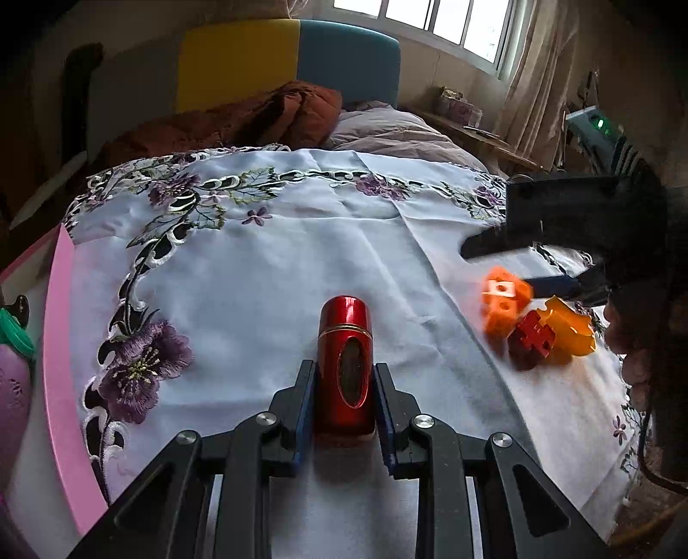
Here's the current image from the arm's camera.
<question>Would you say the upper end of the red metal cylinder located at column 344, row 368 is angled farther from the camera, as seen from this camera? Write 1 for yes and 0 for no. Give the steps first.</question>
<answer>Ends: upper column 347, row 295; lower column 341, row 440
Axis, lower to upper (right, down, forward): (0.03, -0.77, 0.64)
Result: 1</answer>
